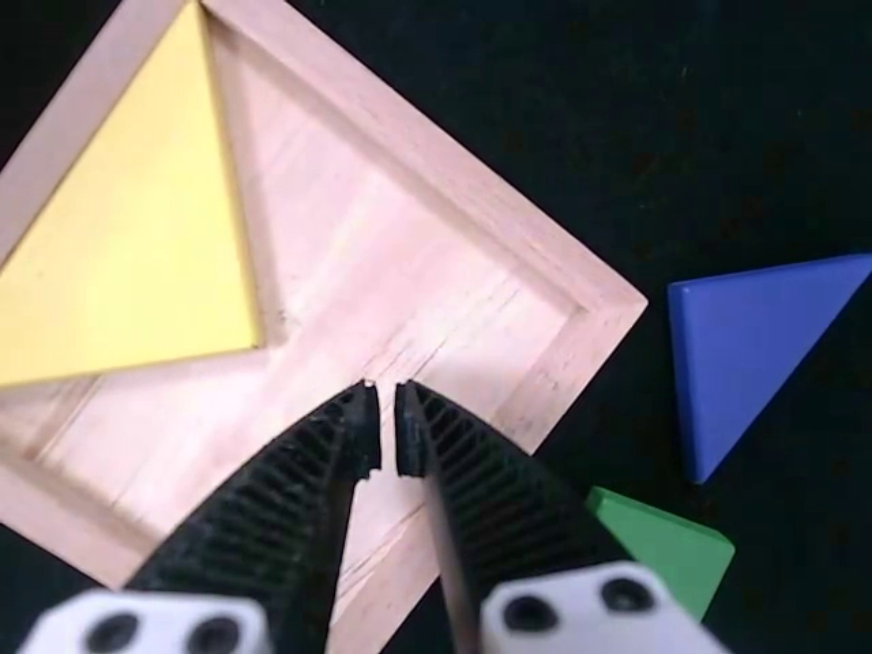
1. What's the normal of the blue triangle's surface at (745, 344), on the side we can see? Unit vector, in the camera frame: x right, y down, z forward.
(0.11, 0.14, -0.98)
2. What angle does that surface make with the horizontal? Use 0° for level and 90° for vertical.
0°
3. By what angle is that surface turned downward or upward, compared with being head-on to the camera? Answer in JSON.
{"direction": "down", "degrees": 11}
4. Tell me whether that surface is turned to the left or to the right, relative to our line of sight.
right
